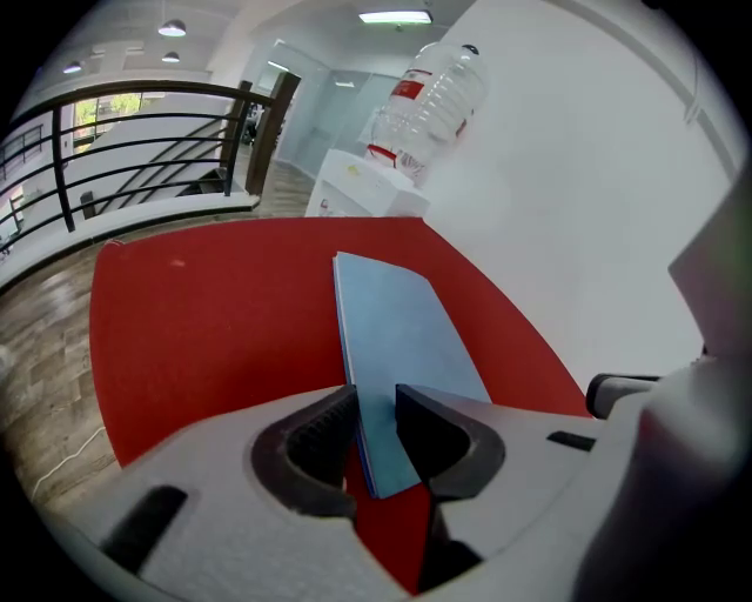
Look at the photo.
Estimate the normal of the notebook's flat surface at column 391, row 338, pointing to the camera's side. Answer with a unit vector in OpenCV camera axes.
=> x=0.44, y=-0.65, z=-0.61
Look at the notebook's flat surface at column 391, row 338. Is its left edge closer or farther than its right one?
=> Closer
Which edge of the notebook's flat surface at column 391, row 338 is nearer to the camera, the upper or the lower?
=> Lower
